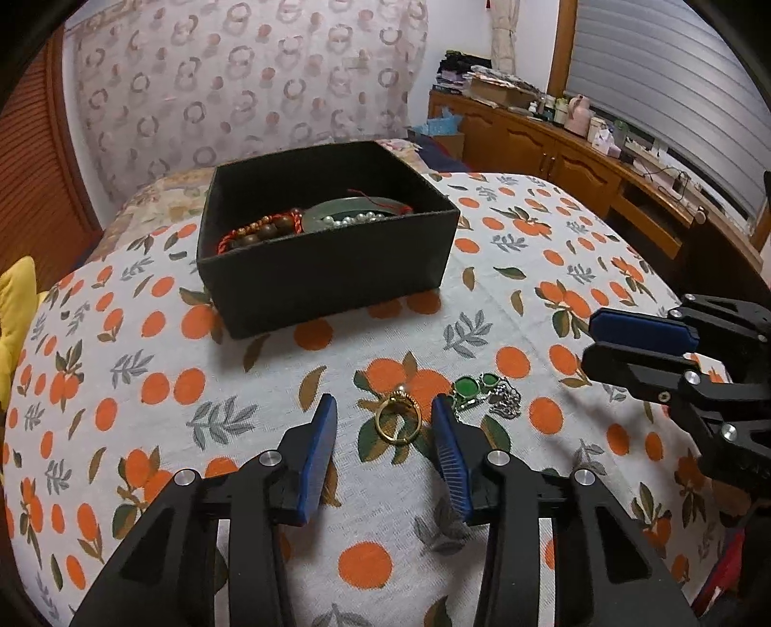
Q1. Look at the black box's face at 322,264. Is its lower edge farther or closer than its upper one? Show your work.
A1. Normal (right, down, forward): x=0.38, y=0.73, z=-0.57
Result: Farther.

